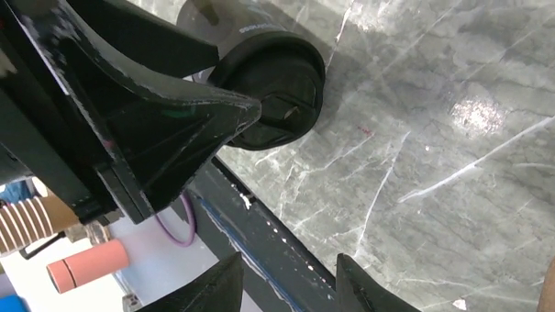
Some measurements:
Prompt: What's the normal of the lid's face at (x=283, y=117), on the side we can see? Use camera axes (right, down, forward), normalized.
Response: [0.38, 0.64, -0.67]

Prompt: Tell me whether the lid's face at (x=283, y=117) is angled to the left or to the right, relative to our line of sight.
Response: right

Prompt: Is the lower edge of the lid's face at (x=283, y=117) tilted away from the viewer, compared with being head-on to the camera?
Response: yes

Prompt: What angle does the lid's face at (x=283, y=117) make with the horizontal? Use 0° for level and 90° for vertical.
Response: 72 deg

